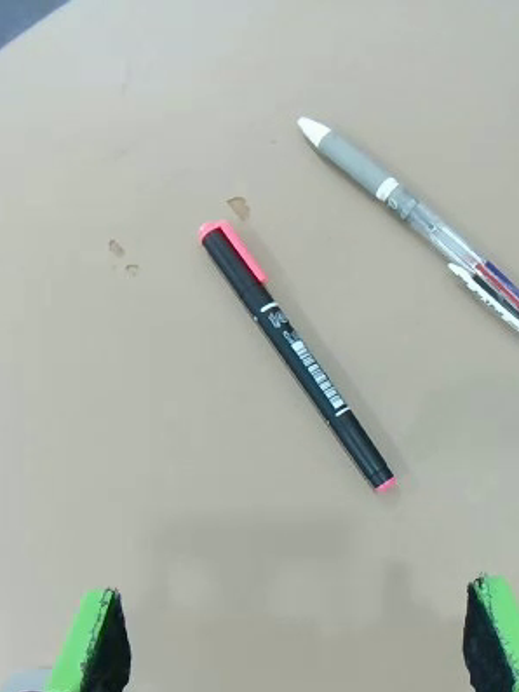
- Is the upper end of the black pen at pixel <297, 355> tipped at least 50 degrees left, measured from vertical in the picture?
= no
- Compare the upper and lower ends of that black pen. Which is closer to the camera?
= lower
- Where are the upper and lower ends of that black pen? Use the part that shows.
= <206, 223> and <387, 489>
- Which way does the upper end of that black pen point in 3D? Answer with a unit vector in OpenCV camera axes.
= x=-0.53, y=-0.79, z=0.31
